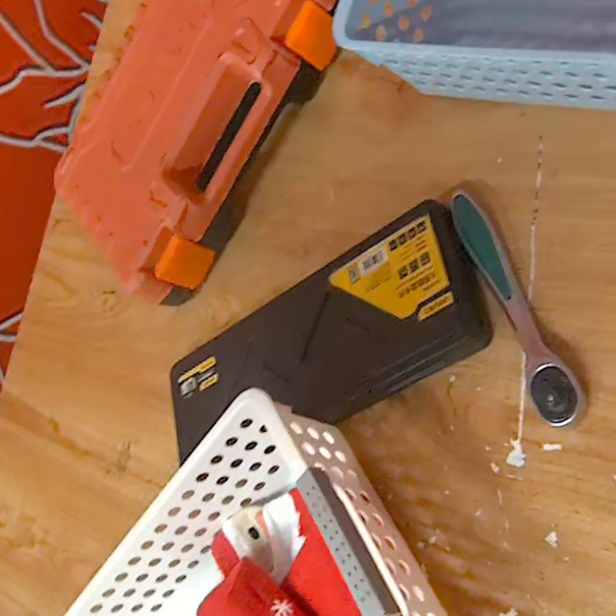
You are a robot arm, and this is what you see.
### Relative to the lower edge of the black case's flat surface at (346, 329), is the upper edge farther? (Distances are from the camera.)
Yes

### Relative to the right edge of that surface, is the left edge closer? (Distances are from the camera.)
No

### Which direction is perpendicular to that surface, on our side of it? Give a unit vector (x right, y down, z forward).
x=-0.66, y=-0.22, z=-0.72

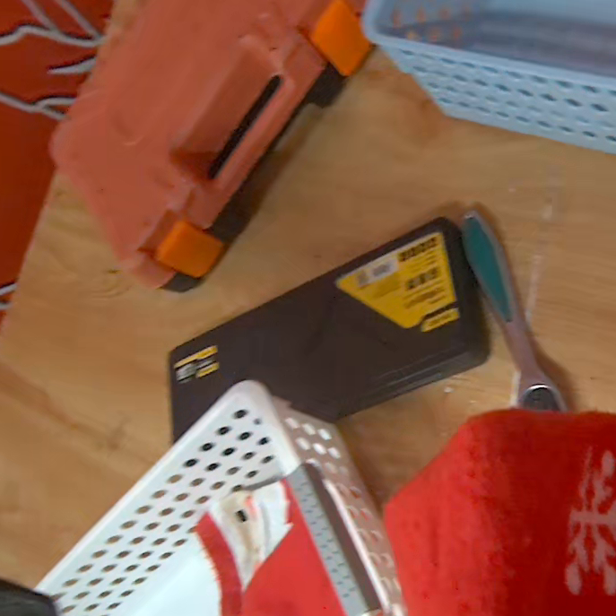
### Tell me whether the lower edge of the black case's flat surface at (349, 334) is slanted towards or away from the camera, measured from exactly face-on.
Towards the camera

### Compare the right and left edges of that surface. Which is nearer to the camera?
The right edge

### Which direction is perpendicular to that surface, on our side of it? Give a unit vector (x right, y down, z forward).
x=-0.64, y=-0.30, z=-0.71

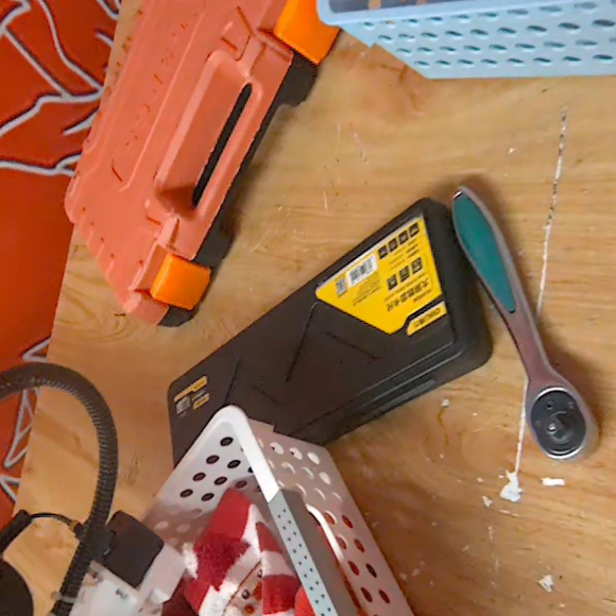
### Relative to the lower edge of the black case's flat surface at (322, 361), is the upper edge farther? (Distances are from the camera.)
Yes

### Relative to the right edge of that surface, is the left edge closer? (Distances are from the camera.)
No

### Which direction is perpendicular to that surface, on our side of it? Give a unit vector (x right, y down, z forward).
x=-0.71, y=-0.23, z=-0.67

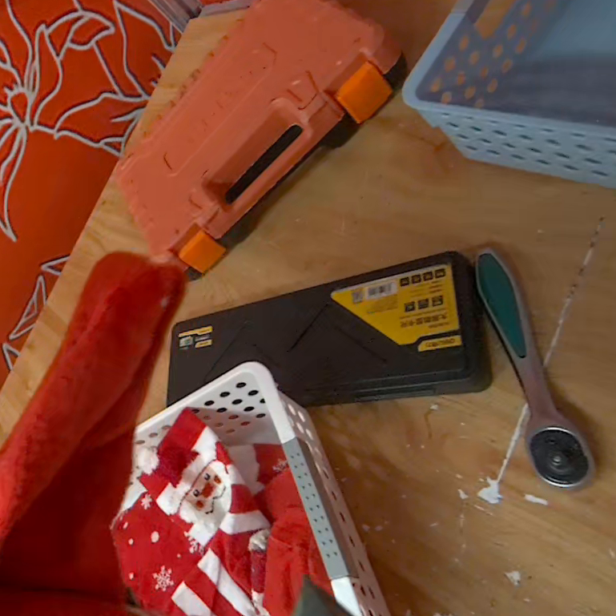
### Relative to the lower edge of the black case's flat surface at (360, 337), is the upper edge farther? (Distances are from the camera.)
Yes

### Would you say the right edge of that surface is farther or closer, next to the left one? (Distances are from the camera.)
Closer

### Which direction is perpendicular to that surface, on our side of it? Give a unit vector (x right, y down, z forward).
x=-0.48, y=-0.36, z=-0.80

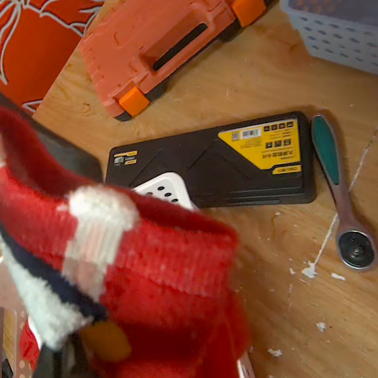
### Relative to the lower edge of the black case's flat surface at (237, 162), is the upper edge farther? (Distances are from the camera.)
Yes

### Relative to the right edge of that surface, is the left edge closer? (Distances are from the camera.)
No

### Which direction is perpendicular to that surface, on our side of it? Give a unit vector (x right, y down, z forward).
x=-0.42, y=-0.35, z=-0.84

